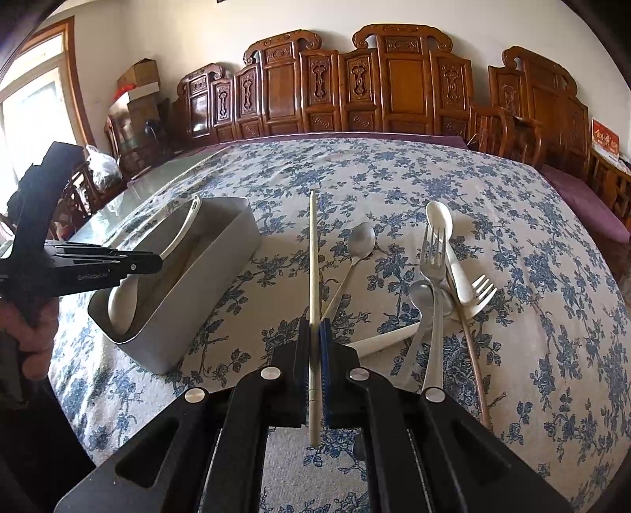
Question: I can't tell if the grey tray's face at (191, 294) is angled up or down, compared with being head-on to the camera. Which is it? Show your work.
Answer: Normal (right, down, forward): [0.94, 0.14, -0.31]
Result: Down

